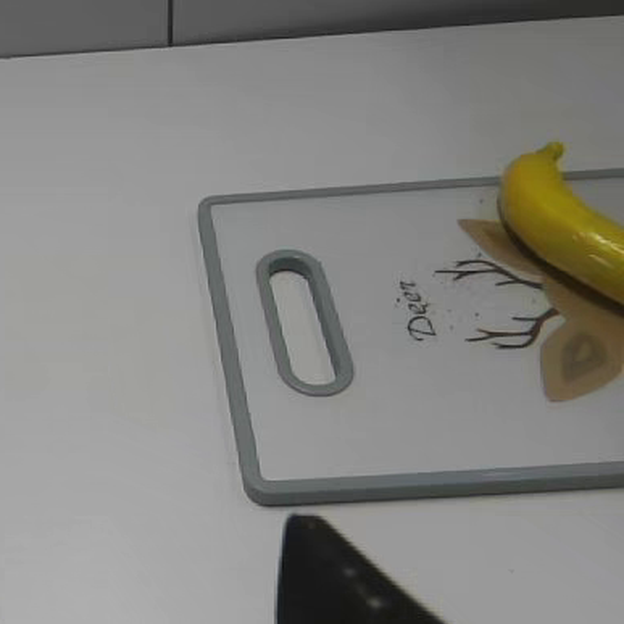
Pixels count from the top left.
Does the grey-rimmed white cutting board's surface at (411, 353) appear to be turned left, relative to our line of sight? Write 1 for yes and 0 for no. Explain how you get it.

Normal (right, down, forward): x=0.13, y=-0.68, z=-0.72
Result: 0

